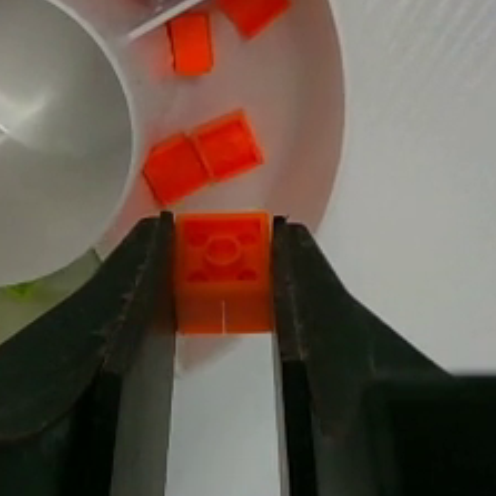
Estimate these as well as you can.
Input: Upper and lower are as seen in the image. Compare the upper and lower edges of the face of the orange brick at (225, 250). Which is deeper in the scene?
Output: the upper edge
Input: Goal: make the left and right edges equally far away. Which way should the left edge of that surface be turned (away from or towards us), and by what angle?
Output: turn it 7° towards us
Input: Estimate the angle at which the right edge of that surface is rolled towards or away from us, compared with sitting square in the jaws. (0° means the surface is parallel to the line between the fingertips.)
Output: 4° towards us
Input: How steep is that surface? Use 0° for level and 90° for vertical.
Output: 44°
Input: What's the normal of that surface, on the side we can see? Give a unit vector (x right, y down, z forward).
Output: x=-0.09, y=-0.39, z=-0.92
